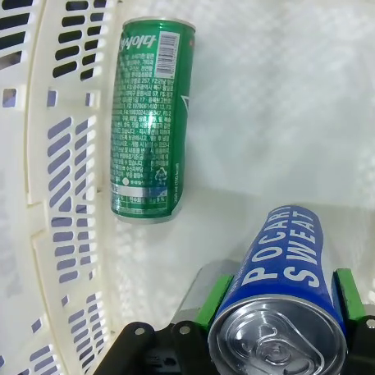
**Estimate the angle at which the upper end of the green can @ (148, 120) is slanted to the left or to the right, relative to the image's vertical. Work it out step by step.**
Ends: upper (161, 18); lower (144, 222)
Result: 5° to the right.

